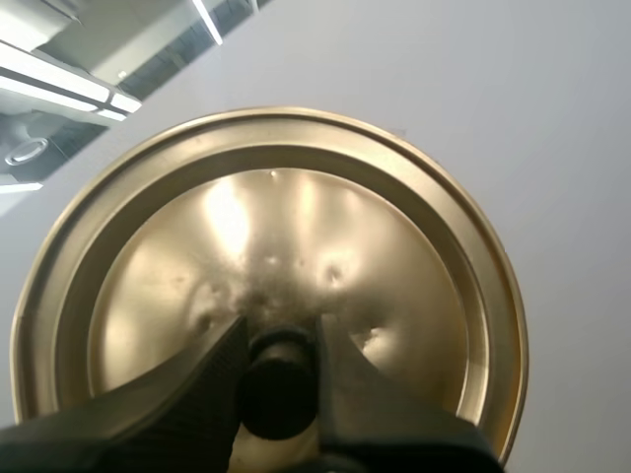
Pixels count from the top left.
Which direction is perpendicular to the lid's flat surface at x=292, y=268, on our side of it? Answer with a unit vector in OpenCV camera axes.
(0.03, -0.02, -1.00)
